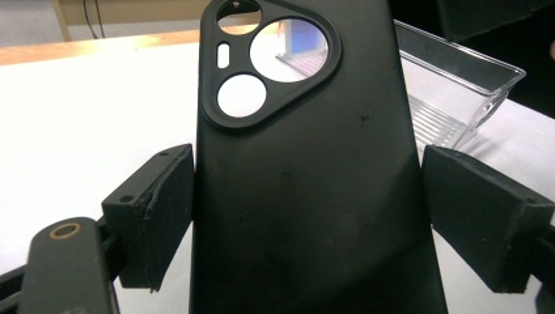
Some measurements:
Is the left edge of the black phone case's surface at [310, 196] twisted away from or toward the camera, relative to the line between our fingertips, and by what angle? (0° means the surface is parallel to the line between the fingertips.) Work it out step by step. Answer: Normal (right, down, forward): (-0.07, -0.23, -0.97)
Line between the fingertips: (1.00, 0.00, 0.00)
Result: 4° away
